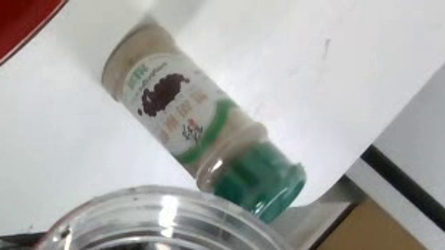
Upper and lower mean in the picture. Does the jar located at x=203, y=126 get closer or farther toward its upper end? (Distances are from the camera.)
Farther

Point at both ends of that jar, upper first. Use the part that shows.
x=121, y=41 and x=285, y=209

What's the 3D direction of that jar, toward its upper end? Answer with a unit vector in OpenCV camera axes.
[-0.65, -0.66, 0.37]

